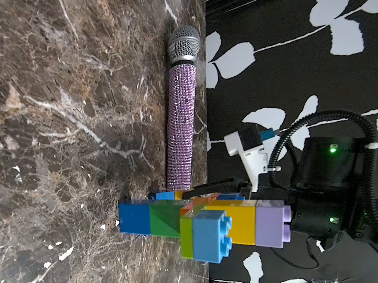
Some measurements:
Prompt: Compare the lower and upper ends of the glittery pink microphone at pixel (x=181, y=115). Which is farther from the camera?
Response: upper

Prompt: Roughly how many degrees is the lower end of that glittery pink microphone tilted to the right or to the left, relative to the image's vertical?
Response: 2 degrees left

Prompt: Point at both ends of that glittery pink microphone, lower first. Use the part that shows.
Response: (x=177, y=190) and (x=184, y=25)

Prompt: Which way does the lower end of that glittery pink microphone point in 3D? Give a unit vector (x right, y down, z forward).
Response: (-0.01, 0.99, -0.15)

